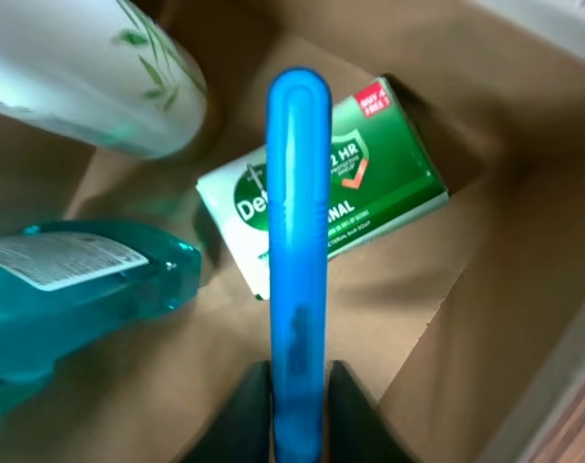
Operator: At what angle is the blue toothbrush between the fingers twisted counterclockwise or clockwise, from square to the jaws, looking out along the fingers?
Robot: 0 deg
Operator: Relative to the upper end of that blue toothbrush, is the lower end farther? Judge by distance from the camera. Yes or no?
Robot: yes
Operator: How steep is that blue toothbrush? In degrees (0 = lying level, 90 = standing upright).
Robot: 11 deg
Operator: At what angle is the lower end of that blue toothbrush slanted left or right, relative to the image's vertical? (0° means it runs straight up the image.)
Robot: 0 deg
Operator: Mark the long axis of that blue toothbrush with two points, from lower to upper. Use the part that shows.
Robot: (297, 462) and (297, 68)
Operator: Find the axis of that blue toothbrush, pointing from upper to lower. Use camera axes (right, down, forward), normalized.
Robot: x=0.00, y=0.96, z=0.28
